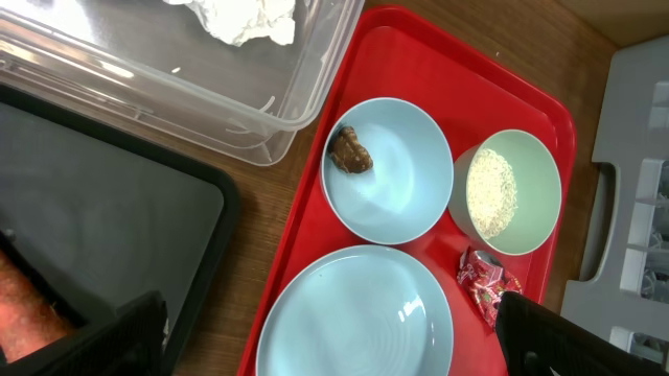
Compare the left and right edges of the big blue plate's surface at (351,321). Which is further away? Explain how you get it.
Normal (right, down, forward): x=0.32, y=-0.02, z=-0.95
Result: right

